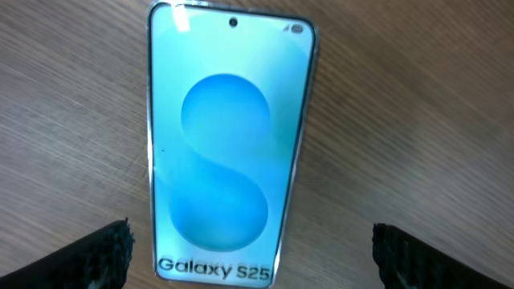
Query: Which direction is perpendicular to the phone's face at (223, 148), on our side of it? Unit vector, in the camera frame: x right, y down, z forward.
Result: [0.01, 0.32, -0.95]
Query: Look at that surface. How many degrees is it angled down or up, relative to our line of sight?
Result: 20 deg down
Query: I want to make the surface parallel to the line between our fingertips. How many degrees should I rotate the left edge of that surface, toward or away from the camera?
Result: turn it 1 deg away from the camera
